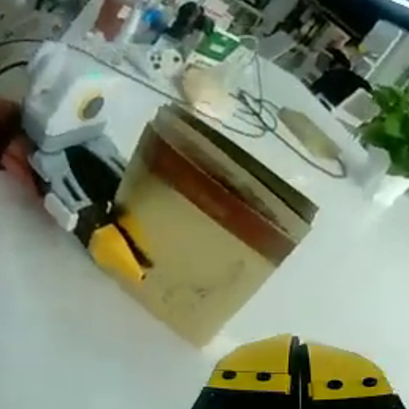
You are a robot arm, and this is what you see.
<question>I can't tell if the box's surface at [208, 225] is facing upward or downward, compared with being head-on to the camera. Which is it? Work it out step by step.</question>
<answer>Normal (right, down, forward): (-0.46, 0.37, -0.81)
Result: Downward.</answer>
